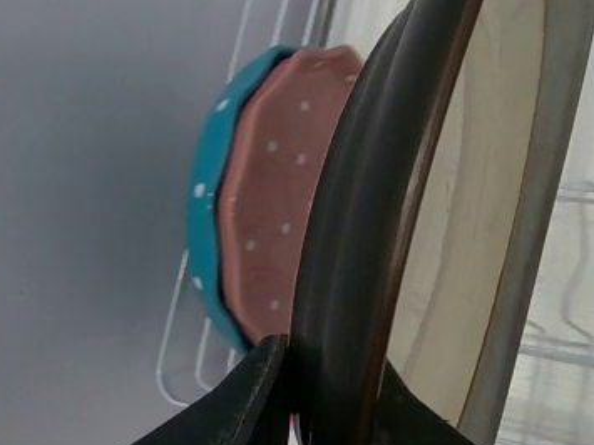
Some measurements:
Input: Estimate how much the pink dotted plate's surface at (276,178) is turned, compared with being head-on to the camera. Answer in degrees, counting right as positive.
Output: 51
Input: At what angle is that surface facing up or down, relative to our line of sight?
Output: 3 deg down.
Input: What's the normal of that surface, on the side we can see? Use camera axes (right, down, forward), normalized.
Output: [0.79, 0.08, -0.61]
